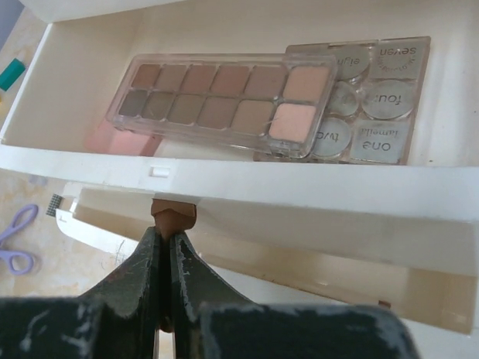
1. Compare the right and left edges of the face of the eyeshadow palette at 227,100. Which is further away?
The left edge.
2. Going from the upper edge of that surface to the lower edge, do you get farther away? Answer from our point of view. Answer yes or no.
No.
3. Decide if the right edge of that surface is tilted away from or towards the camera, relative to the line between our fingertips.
Towards the camera.
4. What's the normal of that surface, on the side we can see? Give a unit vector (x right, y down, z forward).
(-0.29, -0.36, -0.89)
